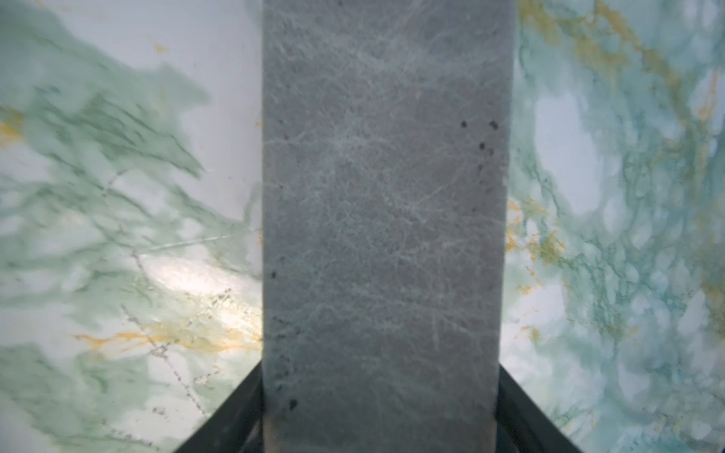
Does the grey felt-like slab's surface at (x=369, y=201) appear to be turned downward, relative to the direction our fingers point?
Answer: no
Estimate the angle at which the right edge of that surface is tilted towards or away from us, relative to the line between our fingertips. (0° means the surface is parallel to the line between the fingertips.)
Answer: 0 deg
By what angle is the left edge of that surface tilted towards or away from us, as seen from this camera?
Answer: 2 deg away from us
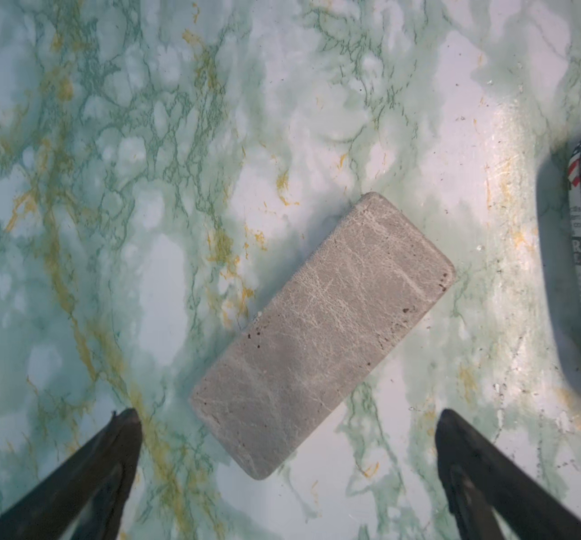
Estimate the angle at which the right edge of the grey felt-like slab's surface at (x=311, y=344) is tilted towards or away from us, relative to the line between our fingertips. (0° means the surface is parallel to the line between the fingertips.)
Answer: 8 deg towards us
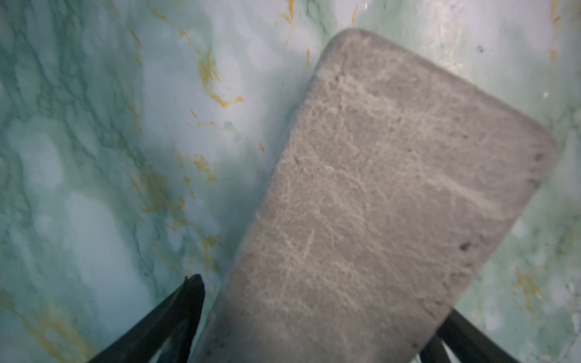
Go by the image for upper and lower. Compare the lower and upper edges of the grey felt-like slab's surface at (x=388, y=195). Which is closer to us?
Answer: the upper edge
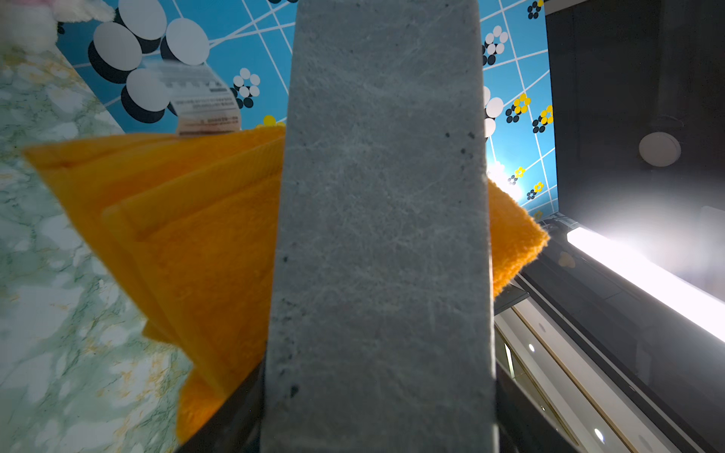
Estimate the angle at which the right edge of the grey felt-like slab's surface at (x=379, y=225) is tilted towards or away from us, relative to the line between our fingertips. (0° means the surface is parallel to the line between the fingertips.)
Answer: 1 deg towards us
